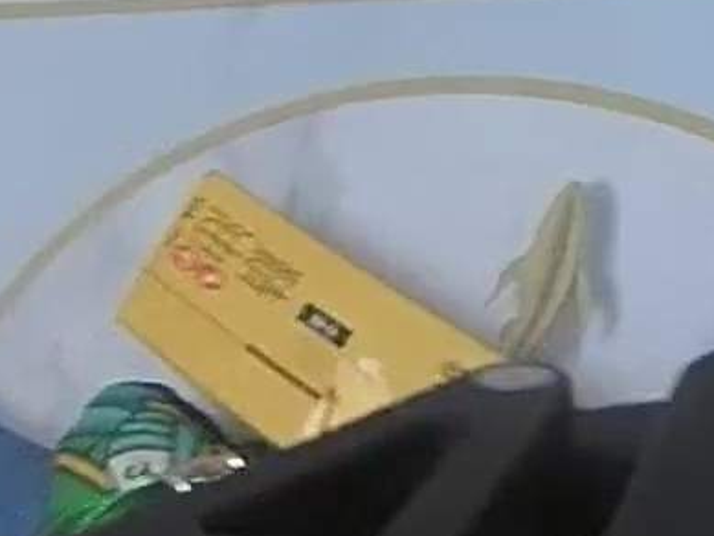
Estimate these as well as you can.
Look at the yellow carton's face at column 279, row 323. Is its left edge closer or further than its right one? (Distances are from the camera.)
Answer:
Further
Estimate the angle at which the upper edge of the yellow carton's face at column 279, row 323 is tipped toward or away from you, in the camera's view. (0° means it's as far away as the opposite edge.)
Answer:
Away from me by 18°
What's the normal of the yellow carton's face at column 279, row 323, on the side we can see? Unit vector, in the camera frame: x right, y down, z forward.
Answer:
(-0.42, -0.31, -0.85)
